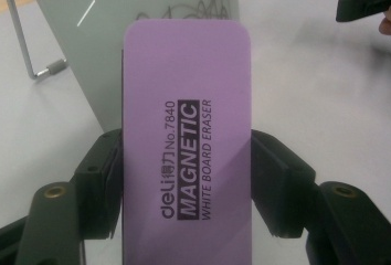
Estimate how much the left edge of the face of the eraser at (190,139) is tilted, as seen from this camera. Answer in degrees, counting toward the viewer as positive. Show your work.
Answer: Normal (right, down, forward): [0.20, -0.05, -0.98]
Result: 10
